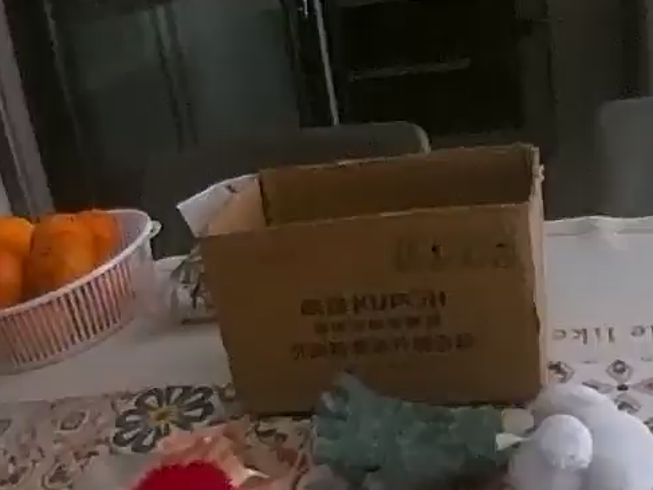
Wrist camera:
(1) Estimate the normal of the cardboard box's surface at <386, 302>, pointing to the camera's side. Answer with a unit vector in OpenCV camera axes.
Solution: [-0.23, 0.42, -0.88]
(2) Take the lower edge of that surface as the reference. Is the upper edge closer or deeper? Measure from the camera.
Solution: Closer.
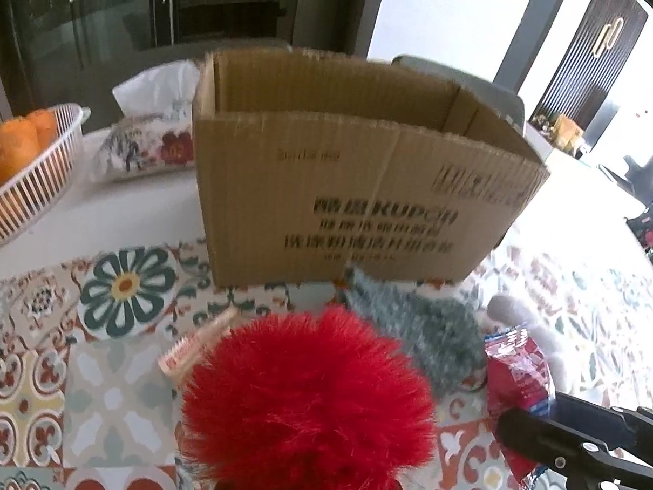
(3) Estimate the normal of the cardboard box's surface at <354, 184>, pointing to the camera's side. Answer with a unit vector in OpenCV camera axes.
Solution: [0.16, 0.76, -0.63]
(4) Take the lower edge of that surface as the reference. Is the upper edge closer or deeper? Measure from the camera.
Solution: Closer.
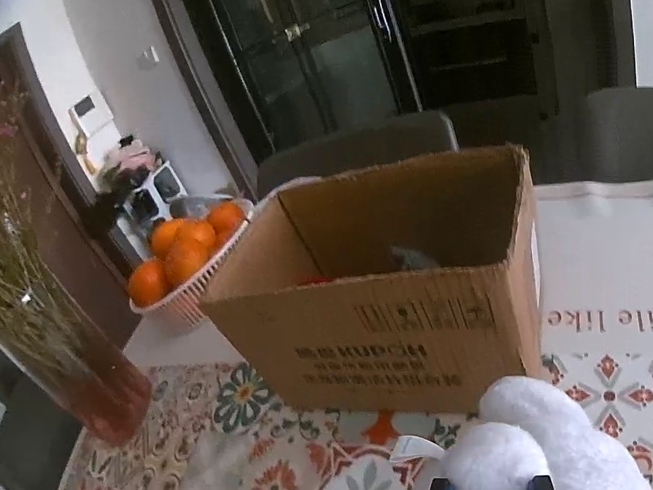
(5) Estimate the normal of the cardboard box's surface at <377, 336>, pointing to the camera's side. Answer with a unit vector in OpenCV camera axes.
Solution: [-0.36, 0.64, -0.68]
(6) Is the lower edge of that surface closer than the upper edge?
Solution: No.
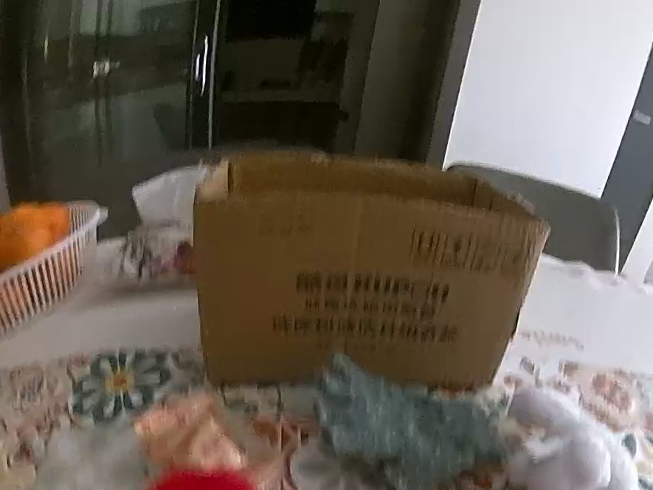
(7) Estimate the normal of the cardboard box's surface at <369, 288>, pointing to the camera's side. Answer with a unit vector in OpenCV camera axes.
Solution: [0.03, 0.40, -0.91]
